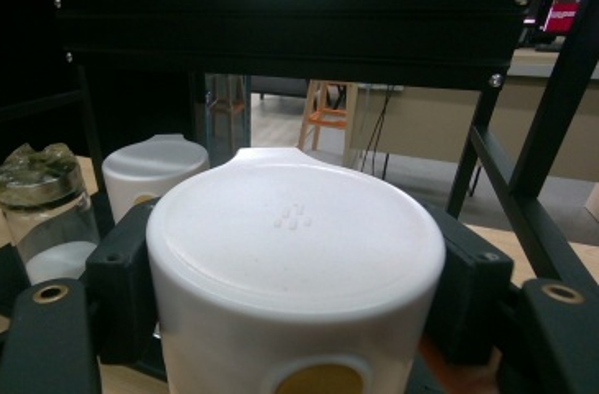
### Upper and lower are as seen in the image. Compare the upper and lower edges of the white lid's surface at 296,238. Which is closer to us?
lower

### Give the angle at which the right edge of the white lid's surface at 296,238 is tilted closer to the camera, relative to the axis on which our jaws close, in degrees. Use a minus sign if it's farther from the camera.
1

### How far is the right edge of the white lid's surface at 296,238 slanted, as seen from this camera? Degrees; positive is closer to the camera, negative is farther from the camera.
-6

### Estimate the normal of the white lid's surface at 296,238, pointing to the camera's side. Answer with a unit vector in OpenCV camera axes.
[0.06, -0.86, -0.50]

